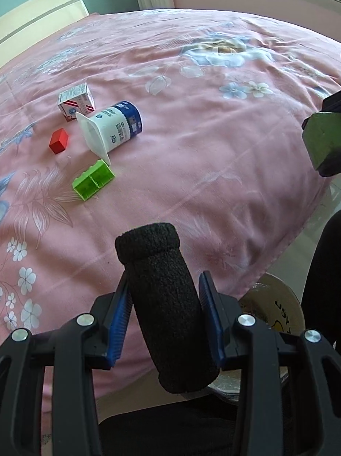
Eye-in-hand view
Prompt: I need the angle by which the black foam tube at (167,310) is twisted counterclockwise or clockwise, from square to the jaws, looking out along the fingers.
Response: CCW by 20 deg.

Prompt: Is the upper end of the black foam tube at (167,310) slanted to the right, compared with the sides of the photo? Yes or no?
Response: No.

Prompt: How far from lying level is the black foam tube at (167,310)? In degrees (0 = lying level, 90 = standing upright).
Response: 16 deg.

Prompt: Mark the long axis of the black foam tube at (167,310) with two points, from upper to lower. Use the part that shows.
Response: (141,227) and (195,391)

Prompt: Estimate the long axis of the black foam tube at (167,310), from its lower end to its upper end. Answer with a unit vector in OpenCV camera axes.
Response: x=-0.30, y=-0.93, z=0.21

